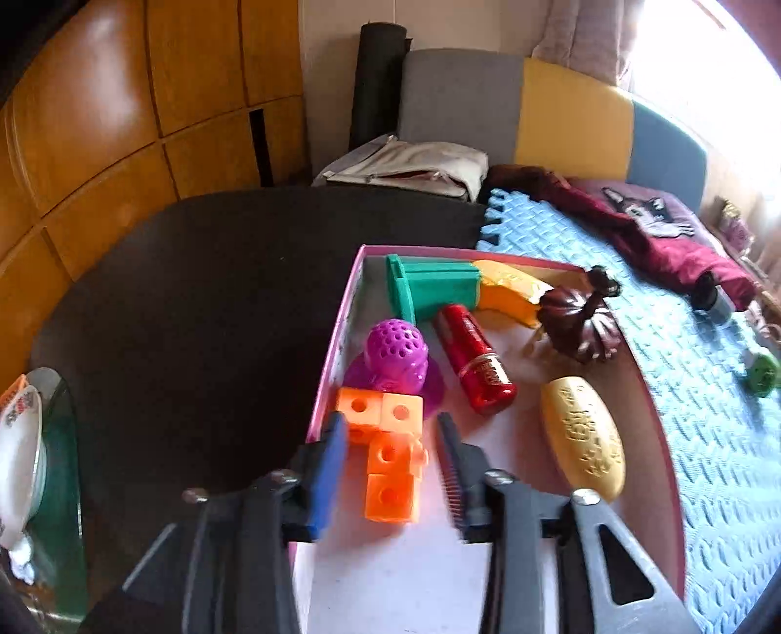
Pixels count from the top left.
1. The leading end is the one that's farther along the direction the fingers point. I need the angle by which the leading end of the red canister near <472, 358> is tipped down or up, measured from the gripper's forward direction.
34 deg up
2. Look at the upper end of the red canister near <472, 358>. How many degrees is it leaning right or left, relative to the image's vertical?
28 deg left
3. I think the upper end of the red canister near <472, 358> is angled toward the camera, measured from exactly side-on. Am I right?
No
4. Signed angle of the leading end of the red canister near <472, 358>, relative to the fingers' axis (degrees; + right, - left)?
-18
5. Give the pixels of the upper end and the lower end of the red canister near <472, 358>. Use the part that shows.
<443, 306> and <500, 411>
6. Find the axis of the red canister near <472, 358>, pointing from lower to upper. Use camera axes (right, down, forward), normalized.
[-0.27, -0.68, 0.68]
